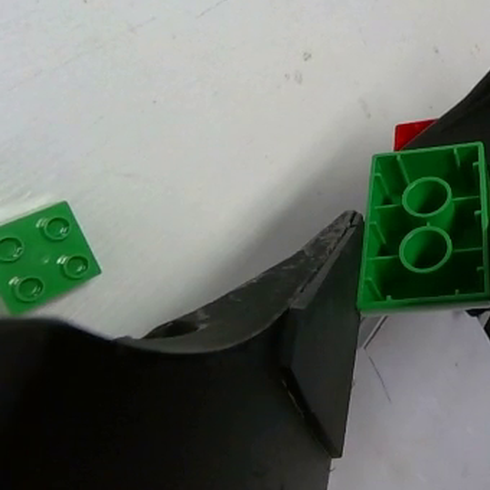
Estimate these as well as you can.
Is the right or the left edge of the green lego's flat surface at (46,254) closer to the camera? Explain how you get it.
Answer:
Normal (right, down, forward): [0.51, -0.02, -0.86]
Result: Left
